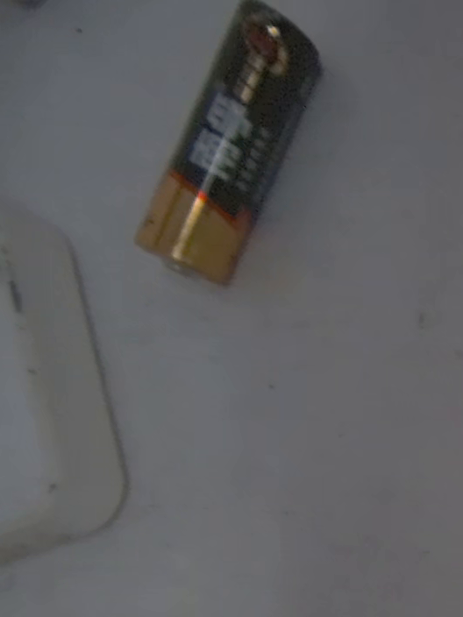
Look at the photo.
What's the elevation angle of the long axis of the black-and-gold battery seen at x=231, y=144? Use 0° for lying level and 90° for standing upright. 1°
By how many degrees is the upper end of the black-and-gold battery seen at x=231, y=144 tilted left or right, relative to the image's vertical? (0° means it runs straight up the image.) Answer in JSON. {"direction": "right", "degrees": 21}
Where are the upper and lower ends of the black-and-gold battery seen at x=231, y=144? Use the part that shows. x=281, y=14 and x=183, y=269
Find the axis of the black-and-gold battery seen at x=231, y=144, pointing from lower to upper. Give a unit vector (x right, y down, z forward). x=0.38, y=-0.92, z=0.06
